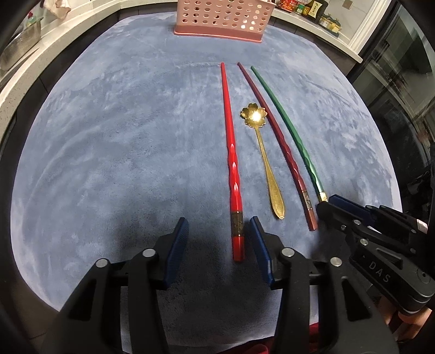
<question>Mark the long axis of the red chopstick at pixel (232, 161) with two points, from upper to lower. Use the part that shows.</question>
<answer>(222, 62) and (239, 261)</answer>
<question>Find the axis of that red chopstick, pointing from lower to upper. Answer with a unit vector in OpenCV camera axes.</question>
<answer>[-0.04, -0.94, 0.35]</answer>
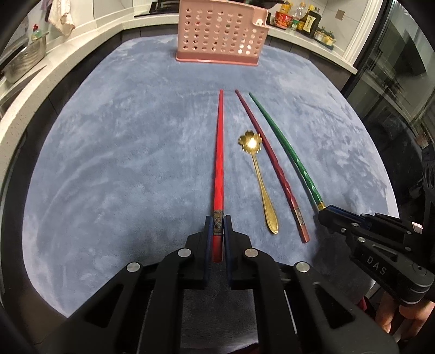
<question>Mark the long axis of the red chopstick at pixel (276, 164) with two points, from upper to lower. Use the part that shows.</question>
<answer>(235, 89) and (306, 242)</answer>
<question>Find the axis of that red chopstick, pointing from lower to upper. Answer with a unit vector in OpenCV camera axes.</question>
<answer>[-0.26, -0.87, 0.41]</answer>
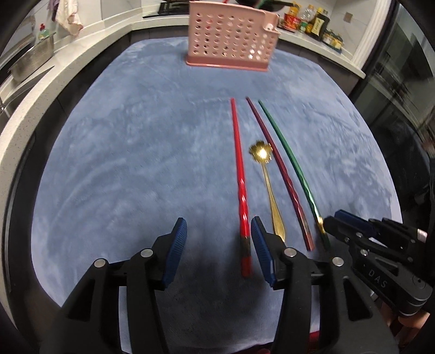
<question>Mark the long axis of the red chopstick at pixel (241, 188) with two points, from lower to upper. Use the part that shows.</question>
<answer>(246, 277) and (232, 98)</answer>
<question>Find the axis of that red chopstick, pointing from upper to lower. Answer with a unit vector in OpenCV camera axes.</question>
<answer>[0.01, 0.89, -0.45]</answer>
